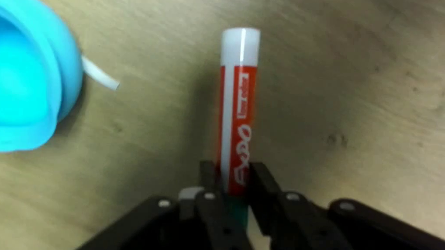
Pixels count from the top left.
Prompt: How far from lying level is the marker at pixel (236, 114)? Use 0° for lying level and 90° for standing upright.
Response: 14°

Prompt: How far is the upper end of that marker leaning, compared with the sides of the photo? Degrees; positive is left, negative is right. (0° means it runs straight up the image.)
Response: -4

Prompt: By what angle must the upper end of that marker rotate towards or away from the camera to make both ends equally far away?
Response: Turn it away from the camera by 3°

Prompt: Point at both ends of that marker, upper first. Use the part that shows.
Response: (242, 27) and (231, 195)

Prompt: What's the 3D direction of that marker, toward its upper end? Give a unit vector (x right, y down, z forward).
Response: (0.05, -1.00, -0.08)

